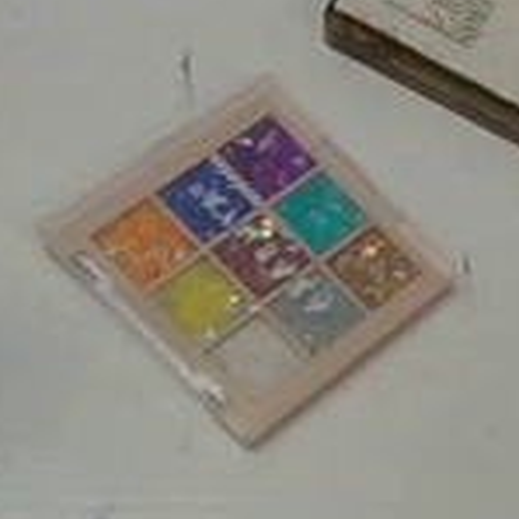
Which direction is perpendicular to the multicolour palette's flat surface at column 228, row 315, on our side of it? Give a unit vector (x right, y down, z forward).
[0.02, -0.39, -0.92]
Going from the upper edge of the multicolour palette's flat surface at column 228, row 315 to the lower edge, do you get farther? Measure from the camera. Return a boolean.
false
